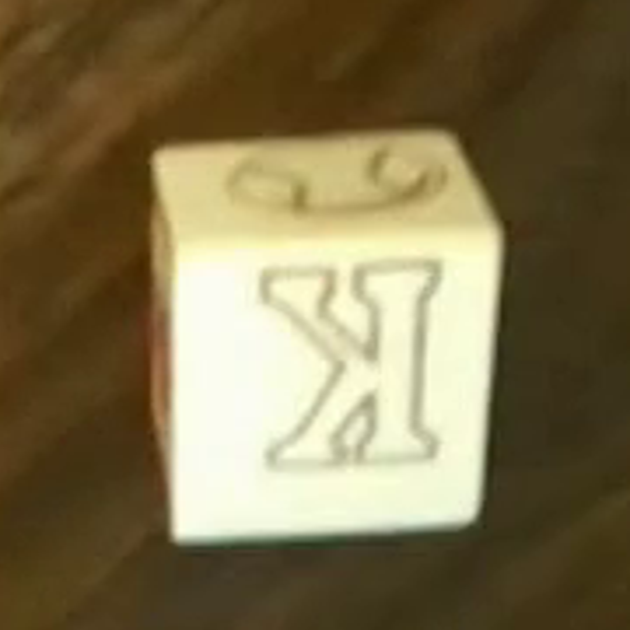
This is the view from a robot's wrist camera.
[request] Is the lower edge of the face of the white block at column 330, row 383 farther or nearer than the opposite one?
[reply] farther
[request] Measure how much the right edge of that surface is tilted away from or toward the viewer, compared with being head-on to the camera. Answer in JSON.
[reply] {"direction": "away", "degrees": 8}
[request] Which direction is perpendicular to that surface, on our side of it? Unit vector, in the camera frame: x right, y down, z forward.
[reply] (0.12, 0.38, -0.92)
